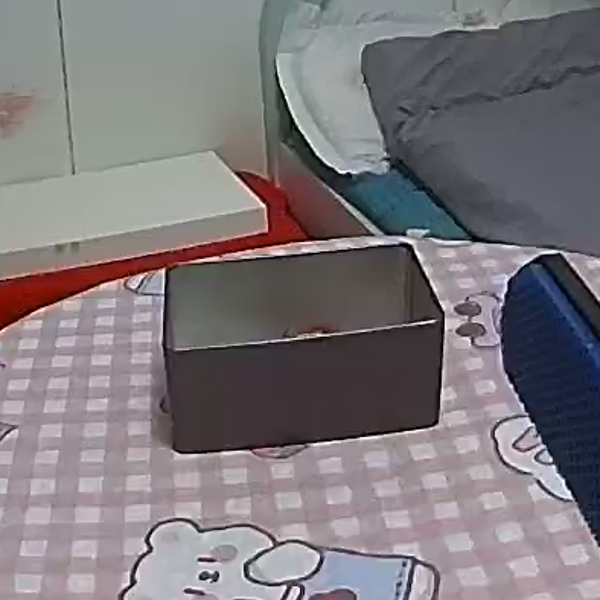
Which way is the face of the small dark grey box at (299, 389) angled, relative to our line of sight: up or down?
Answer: down
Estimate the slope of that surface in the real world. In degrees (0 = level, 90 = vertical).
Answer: 90 degrees
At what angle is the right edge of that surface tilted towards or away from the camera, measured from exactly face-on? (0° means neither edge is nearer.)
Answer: away by 7 degrees
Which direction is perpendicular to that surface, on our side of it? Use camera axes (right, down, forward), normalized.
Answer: [0.11, 0.48, -0.87]
